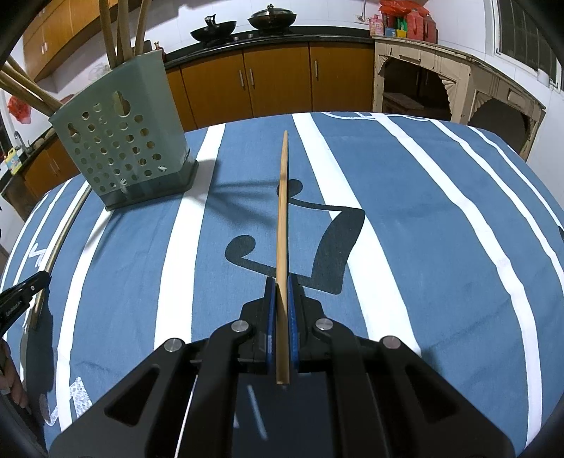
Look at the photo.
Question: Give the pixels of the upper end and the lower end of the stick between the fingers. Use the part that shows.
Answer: (283, 130) and (281, 384)

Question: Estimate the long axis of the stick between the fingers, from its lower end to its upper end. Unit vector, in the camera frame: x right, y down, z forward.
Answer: x=0.01, y=-0.74, z=0.67

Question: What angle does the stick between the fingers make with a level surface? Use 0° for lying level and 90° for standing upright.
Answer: 2°

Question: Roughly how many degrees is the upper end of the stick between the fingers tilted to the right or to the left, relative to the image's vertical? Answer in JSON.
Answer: {"direction": "right", "degrees": 1}

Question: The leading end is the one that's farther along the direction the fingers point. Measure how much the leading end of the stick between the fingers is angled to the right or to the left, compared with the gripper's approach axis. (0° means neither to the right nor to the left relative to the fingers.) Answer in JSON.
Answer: {"direction": "right", "degrees": 1}

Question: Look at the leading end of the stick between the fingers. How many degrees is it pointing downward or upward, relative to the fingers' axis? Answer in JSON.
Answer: {"direction": "up", "degrees": 33}

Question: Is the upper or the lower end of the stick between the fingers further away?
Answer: the upper end

